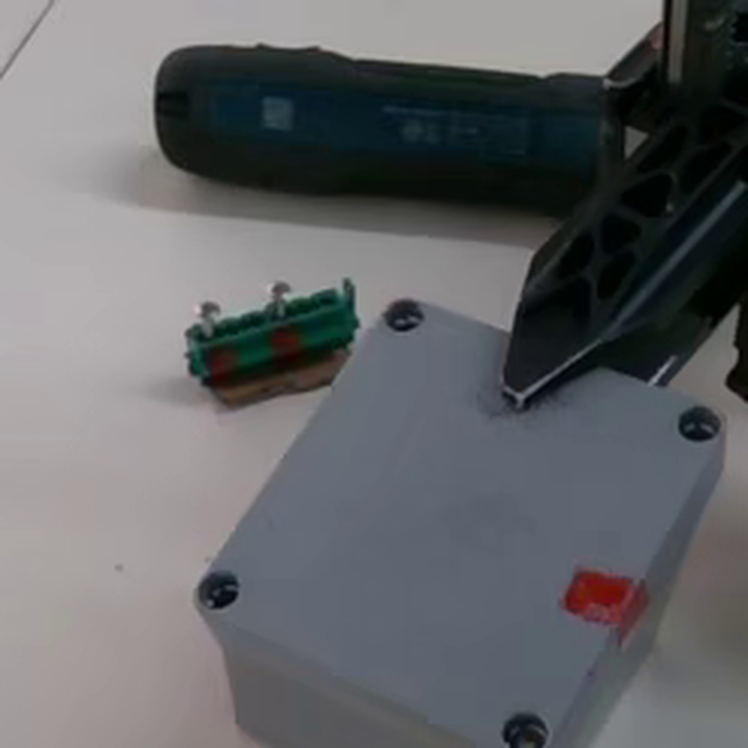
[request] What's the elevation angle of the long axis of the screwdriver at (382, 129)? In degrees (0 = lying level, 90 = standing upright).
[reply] 0 degrees
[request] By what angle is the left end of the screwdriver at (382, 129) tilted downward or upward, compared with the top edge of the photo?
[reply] 5 degrees upward
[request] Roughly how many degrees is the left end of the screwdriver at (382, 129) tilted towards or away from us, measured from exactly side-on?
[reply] 5 degrees away from us
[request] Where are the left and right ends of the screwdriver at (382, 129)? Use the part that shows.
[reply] (155, 108) and (603, 150)
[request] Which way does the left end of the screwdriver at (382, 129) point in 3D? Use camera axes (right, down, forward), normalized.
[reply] [-0.99, -0.09, 0.08]
